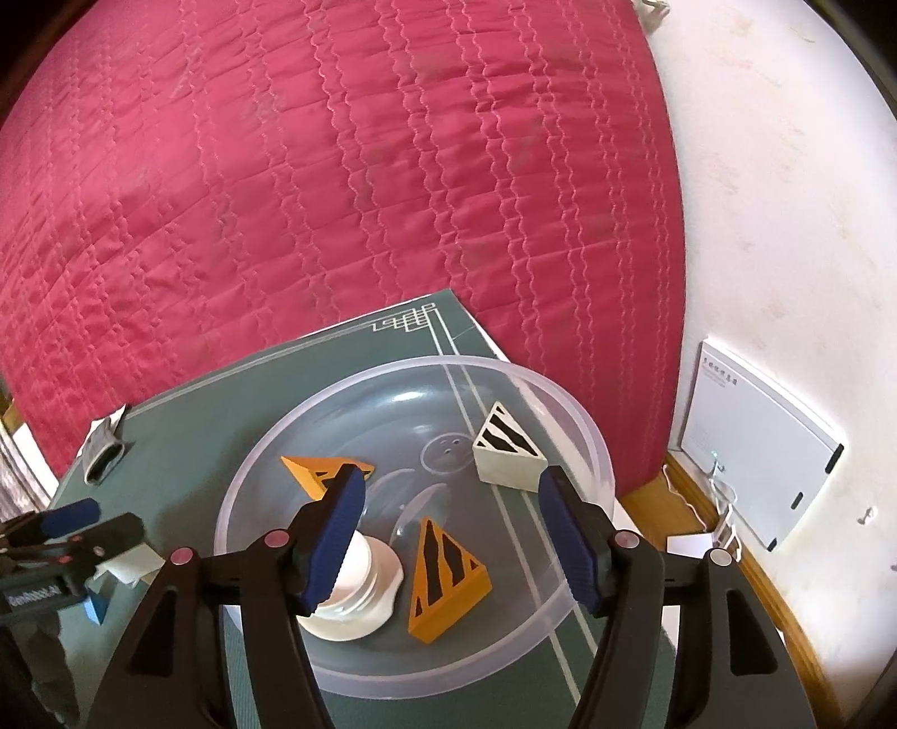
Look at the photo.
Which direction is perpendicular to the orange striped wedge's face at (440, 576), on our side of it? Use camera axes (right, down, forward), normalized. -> (-0.19, -0.83, -0.53)
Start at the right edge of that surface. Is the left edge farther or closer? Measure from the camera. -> Farther.
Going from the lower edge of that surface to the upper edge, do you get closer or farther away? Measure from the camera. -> Farther away.
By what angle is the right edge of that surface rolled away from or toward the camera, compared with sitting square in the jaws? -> 11 degrees toward.
